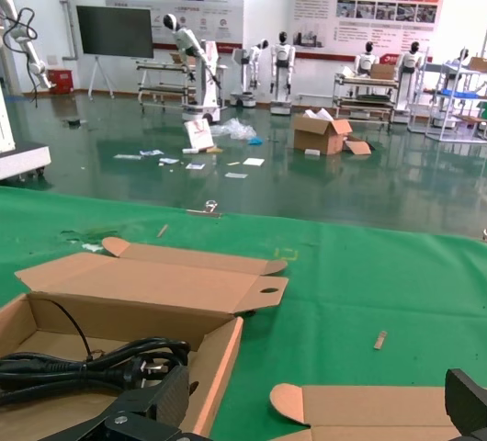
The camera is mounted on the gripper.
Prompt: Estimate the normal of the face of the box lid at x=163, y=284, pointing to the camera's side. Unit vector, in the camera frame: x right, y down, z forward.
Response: [0.08, -0.99, -0.12]

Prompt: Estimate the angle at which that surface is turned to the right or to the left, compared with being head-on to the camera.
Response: 5° right.

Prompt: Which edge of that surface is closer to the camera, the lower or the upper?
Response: Lower.

